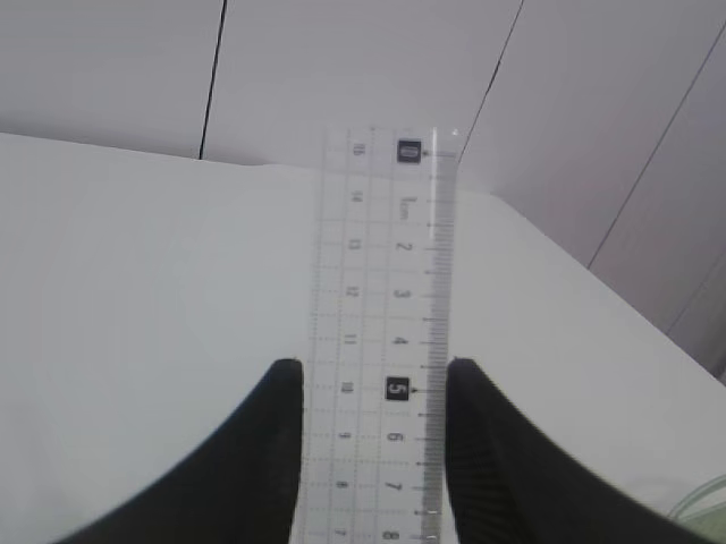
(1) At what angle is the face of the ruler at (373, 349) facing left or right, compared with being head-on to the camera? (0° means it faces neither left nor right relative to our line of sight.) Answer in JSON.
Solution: {"direction": "none", "degrees": 0}
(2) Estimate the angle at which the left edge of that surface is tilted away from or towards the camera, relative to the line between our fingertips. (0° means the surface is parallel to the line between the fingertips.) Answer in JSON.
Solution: {"direction": "away", "degrees": 1}
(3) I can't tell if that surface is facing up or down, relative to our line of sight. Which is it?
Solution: down
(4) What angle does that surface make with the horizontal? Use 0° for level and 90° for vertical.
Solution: 66 degrees
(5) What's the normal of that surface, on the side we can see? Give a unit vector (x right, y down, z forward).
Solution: (-0.02, 0.09, -1.00)
